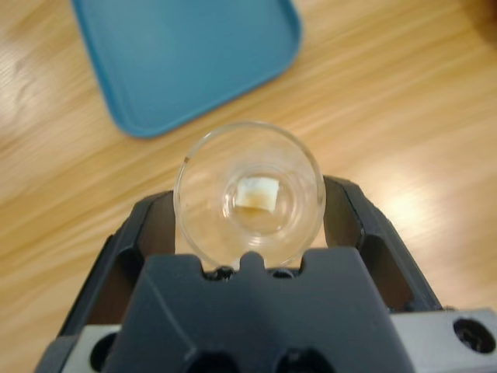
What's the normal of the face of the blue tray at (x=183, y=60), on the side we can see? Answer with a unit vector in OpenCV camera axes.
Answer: [-0.17, -0.05, -0.98]
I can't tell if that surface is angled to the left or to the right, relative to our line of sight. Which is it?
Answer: left
